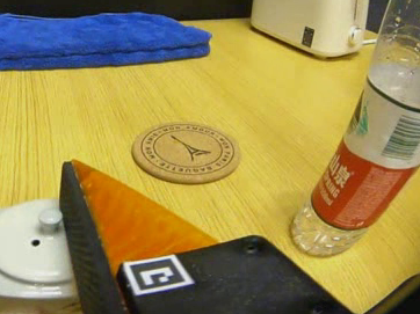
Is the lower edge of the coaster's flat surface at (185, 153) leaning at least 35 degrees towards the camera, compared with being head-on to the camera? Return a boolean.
True

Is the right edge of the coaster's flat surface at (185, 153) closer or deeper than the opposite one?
Deeper

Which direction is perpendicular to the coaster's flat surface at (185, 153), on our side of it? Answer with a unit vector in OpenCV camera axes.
[0.16, -0.78, -0.61]

